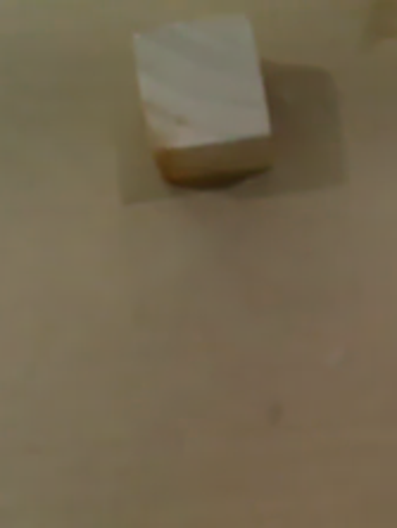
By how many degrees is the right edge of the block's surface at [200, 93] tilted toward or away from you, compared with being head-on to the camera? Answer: Toward me by 5°.
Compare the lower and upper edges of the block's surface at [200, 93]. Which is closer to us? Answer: The lower edge.
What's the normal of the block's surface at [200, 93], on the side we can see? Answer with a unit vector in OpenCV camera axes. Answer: (-0.09, -0.22, -0.97)
